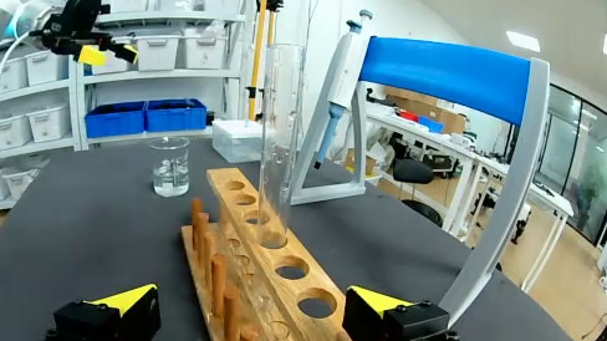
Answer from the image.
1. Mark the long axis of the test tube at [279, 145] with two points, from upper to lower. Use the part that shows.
[288, 44] and [267, 248]
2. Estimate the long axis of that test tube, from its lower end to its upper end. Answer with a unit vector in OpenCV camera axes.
x=0.14, y=-0.93, z=-0.34
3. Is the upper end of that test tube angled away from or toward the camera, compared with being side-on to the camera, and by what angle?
18 degrees toward the camera
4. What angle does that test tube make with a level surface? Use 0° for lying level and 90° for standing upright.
89 degrees
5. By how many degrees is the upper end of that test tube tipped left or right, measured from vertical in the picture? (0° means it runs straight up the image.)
6 degrees right
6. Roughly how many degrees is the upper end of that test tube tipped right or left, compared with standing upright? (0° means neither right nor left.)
0 degrees
